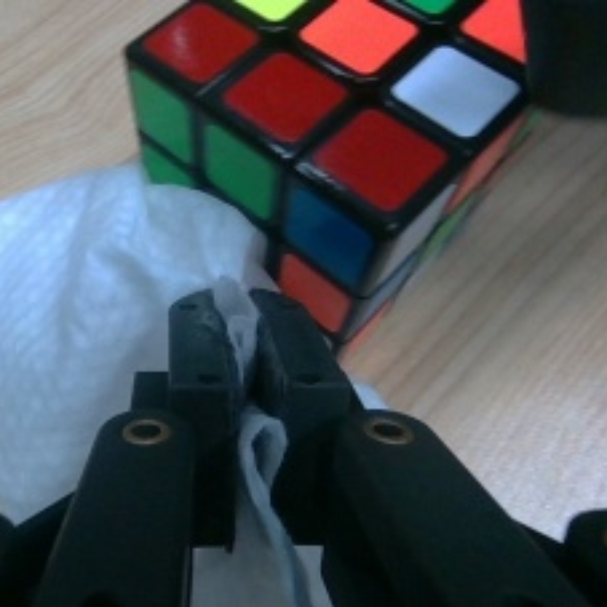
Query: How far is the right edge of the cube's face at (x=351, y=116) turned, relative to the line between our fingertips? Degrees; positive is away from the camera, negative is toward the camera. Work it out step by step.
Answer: Normal (right, down, forward): [0.12, -0.43, -0.89]
Line between the fingertips: [0.98, 0.00, 0.21]
Result: -4
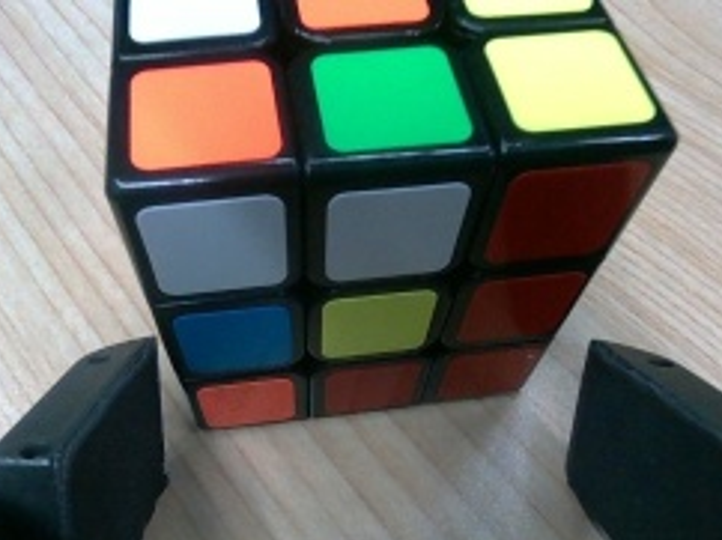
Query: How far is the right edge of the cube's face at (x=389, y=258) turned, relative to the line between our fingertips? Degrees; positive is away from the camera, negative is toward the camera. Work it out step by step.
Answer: Normal (right, down, forward): [0.16, 0.79, -0.59]
Line between the fingertips: [1.00, 0.01, 0.09]
Result: 7
